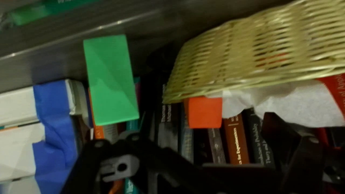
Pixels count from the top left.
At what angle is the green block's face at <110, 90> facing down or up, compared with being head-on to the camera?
Up by 8 degrees

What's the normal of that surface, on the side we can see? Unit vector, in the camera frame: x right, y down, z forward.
(0.10, -0.10, -0.99)

